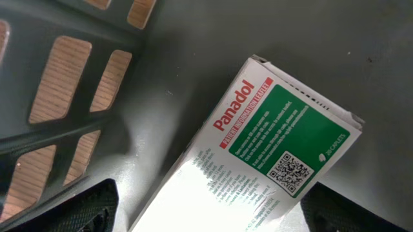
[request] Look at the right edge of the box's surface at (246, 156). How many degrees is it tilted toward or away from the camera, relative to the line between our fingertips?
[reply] 5 degrees toward the camera
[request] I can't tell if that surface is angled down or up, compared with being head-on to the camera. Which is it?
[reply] down
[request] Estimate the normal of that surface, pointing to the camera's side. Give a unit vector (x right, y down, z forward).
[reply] x=-0.10, y=0.17, z=-0.98
